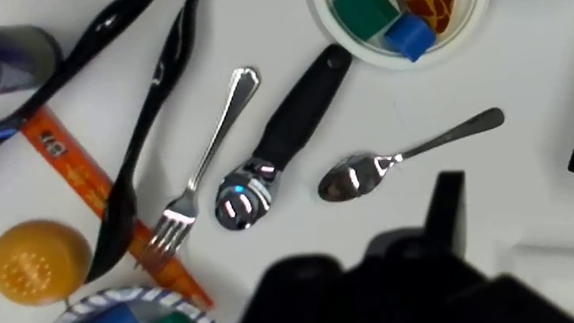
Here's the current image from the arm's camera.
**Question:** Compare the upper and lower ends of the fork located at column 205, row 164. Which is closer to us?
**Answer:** The upper end

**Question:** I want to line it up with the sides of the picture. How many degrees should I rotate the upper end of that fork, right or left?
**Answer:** Turn it 26° left

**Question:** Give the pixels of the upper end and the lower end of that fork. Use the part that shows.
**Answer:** column 253, row 67 and column 152, row 268

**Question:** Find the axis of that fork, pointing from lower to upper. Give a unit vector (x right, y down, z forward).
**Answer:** (0.41, -0.87, -0.27)

